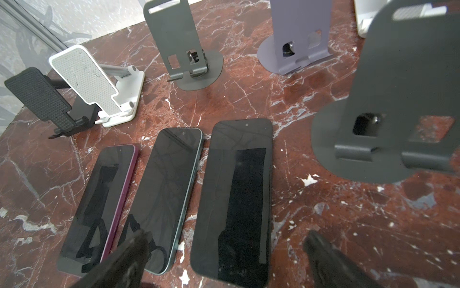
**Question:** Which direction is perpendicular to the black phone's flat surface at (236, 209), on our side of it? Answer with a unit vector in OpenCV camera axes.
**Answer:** [-0.30, -0.43, -0.85]

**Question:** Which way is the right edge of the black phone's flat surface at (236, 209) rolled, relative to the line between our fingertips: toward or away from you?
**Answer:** toward me

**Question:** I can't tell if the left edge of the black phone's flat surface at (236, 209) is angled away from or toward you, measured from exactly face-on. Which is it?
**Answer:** away from me

